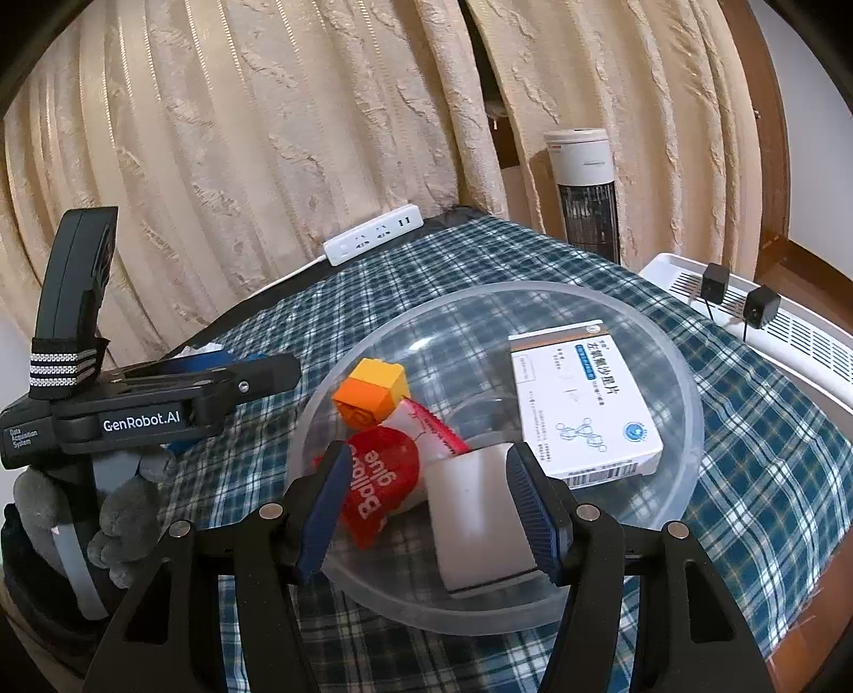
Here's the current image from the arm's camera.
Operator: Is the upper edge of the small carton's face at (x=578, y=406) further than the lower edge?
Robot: Yep
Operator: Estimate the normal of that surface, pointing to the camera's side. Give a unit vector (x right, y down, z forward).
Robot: (-0.30, -0.77, -0.56)
